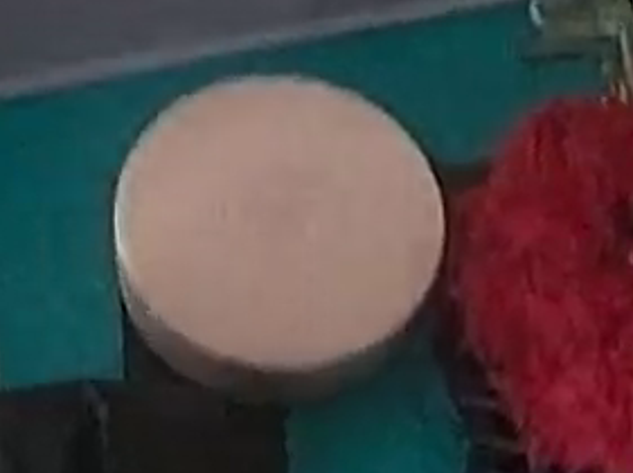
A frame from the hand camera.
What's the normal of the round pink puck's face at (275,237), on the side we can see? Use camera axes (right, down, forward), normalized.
[0.10, -0.45, -0.89]
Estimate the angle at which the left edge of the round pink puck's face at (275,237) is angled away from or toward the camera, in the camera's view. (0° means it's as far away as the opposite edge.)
5 degrees toward
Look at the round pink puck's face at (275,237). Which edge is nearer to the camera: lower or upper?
Lower
